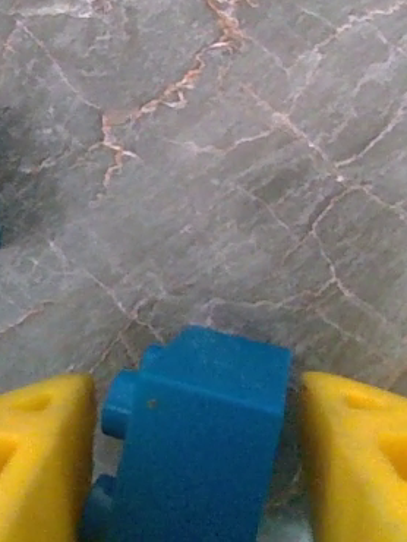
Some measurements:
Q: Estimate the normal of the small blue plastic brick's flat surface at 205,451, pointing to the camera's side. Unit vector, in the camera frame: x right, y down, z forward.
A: x=-0.06, y=0.17, z=-0.98
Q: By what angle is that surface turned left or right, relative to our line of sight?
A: Left by 4 degrees.
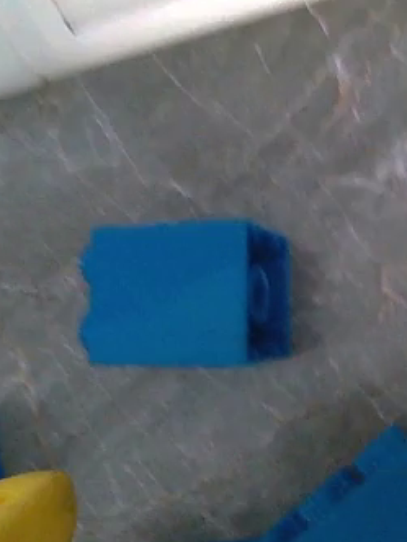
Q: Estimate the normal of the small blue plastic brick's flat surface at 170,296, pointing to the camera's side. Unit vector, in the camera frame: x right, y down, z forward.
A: x=-0.41, y=-0.09, z=-0.91
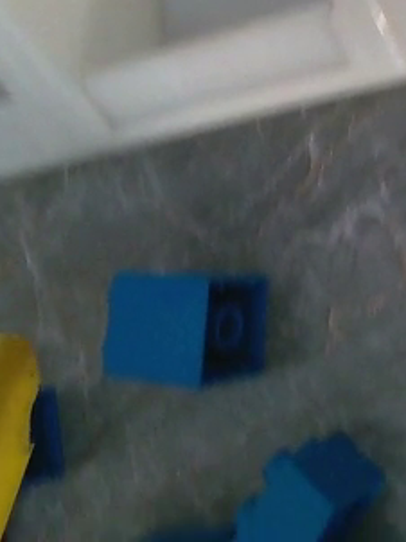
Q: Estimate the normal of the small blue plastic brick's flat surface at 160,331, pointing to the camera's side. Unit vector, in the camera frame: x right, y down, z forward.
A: x=-0.63, y=-0.03, z=-0.78
